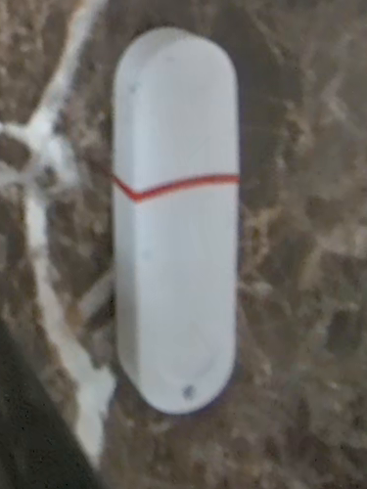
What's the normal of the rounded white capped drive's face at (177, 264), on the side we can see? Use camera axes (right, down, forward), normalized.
(0.51, 0.49, -0.71)
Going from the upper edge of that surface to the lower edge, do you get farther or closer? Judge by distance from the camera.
farther
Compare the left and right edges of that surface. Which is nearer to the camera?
left
